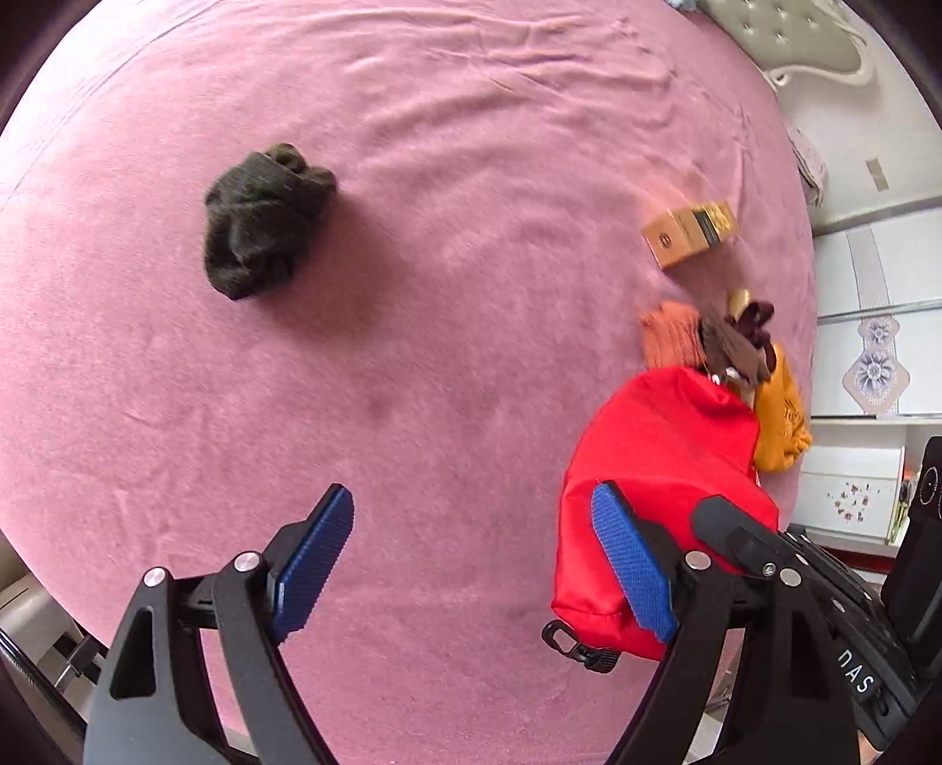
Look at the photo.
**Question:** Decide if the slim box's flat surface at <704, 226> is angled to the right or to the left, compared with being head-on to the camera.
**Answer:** right

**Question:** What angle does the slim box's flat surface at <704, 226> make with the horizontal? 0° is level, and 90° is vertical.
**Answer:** 1 deg

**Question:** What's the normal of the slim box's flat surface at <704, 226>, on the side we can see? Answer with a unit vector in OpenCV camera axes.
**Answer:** (0.33, -0.09, -0.94)

